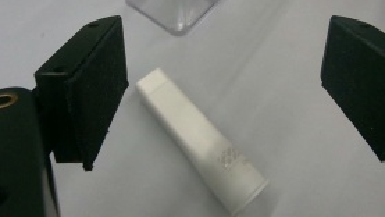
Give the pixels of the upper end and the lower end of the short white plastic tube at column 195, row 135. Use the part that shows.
column 145, row 75 and column 251, row 201
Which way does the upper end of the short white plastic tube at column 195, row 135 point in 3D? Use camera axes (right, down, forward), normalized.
x=-0.63, y=-0.71, z=0.32
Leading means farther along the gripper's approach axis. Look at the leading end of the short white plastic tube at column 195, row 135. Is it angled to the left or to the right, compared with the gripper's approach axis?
left
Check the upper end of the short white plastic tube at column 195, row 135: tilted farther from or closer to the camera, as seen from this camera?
farther
